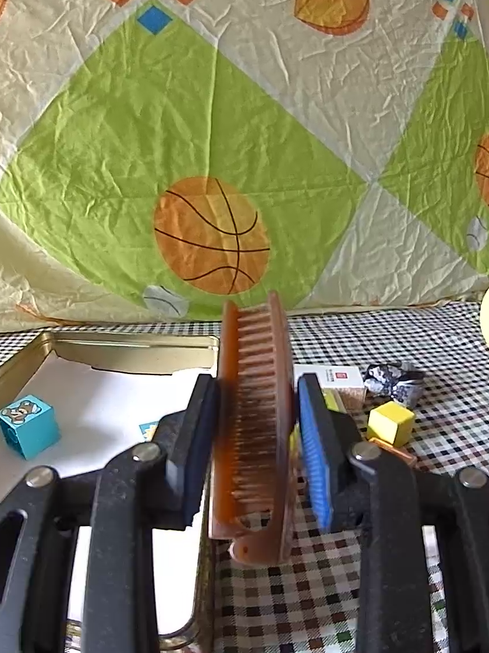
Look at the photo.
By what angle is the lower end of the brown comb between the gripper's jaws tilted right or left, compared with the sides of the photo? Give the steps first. Ends: lower (250,565); upper (256,292)
Result: Left by 1 deg.
